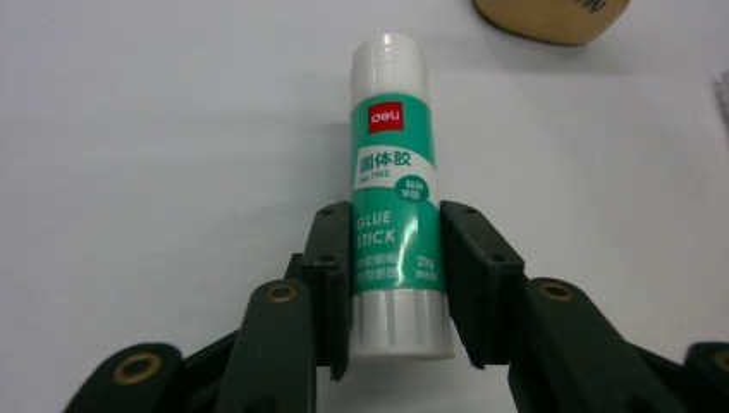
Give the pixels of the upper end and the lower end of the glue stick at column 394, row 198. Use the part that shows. column 383, row 33 and column 404, row 359
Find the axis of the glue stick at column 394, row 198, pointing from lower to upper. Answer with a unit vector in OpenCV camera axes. [-0.03, -0.94, 0.35]
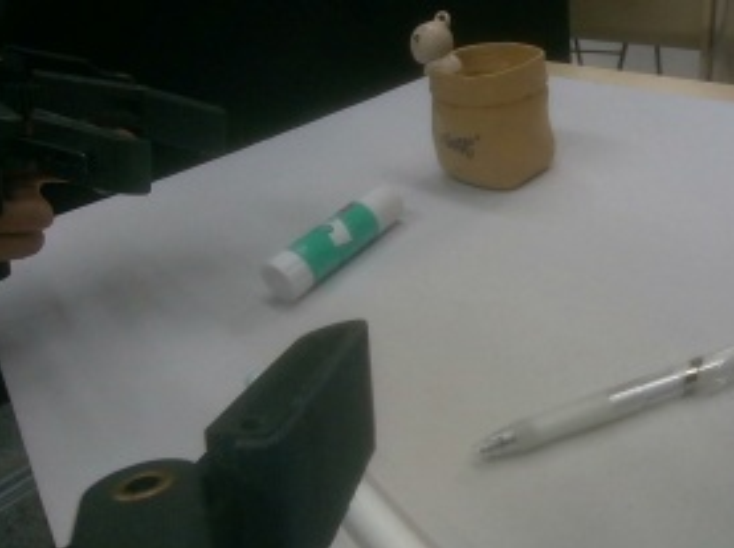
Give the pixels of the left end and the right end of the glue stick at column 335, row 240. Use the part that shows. column 271, row 288 and column 398, row 195
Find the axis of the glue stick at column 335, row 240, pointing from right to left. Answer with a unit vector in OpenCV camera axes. [-0.65, 0.55, -0.52]
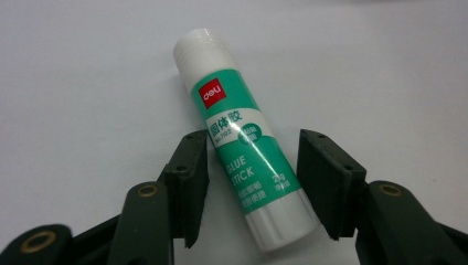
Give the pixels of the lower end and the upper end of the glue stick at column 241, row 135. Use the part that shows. column 294, row 240 and column 189, row 32
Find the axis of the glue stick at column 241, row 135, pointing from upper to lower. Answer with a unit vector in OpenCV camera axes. [0.42, 0.84, -0.33]
